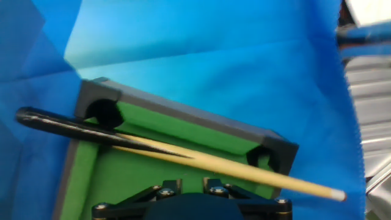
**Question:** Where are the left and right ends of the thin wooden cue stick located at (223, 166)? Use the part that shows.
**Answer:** (115, 139) and (346, 198)

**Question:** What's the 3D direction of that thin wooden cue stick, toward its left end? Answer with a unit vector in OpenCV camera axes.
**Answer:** x=-0.96, y=-0.27, z=-0.12

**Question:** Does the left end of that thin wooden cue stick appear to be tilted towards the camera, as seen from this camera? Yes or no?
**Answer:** Yes

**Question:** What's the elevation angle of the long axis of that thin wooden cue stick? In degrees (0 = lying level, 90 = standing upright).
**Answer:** 1 deg

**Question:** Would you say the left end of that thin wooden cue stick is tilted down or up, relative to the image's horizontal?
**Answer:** Up

